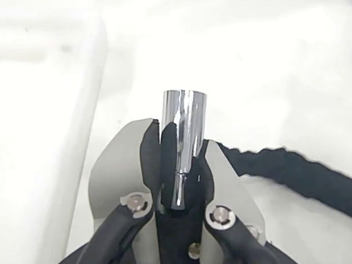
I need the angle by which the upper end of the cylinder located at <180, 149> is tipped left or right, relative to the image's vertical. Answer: 3° right
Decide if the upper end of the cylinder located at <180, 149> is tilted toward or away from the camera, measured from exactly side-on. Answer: away from the camera
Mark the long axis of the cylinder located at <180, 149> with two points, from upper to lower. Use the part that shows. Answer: <184, 90> and <176, 209>
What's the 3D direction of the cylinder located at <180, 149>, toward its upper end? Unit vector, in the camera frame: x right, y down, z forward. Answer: (0.06, -0.97, 0.24)
